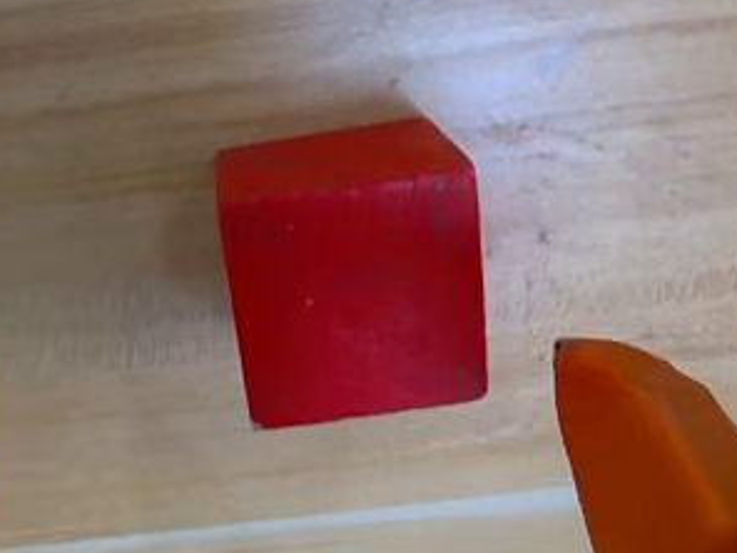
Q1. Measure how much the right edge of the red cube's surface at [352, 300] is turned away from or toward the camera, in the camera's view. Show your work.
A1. Normal (right, down, forward): [0.14, 0.33, -0.93]
Result: Away from the camera by 8°.

